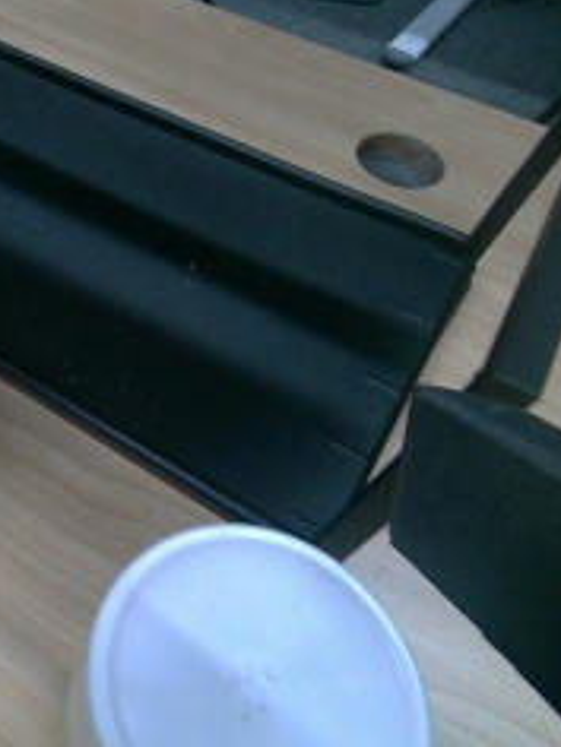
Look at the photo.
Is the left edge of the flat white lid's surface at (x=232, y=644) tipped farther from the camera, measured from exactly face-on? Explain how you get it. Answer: Normal (right, down, forward): (0.32, -0.55, -0.77)
Result: No
